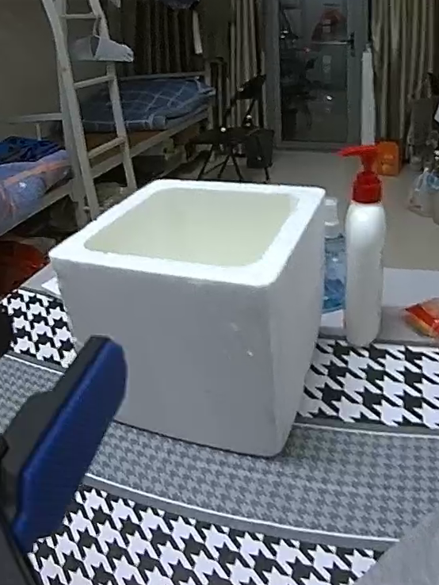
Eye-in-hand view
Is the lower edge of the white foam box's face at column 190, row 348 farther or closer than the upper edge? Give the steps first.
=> Normal (right, down, forward): x=-0.36, y=0.50, z=-0.79
Result: Farther.
